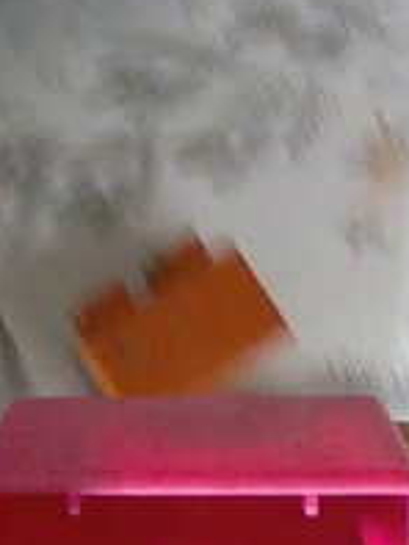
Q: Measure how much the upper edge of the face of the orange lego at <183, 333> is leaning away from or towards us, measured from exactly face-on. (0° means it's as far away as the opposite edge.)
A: Away from us by 5°.
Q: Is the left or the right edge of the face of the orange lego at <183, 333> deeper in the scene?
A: The right edge.
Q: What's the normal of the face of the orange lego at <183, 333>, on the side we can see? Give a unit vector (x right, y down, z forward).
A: x=0.16, y=-0.14, z=-0.98
